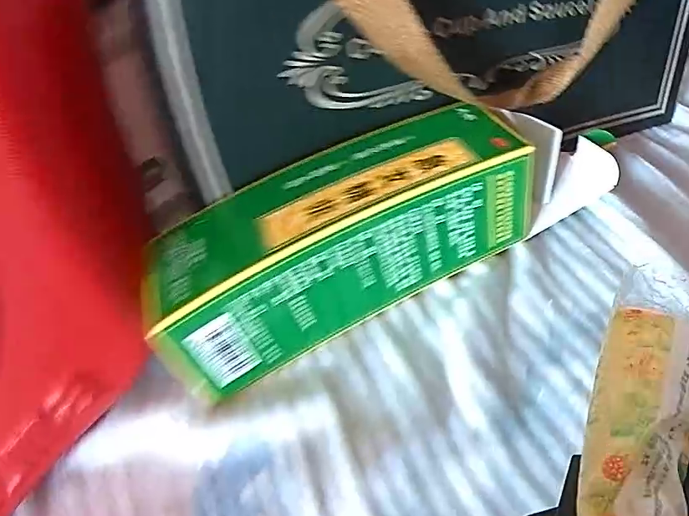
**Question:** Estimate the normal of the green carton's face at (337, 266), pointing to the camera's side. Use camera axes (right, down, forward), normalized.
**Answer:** [0.31, 0.54, -0.78]

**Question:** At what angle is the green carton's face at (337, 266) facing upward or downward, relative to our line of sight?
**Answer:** Downward by 35 degrees

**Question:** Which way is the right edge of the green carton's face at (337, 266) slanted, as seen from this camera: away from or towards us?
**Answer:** Away from us

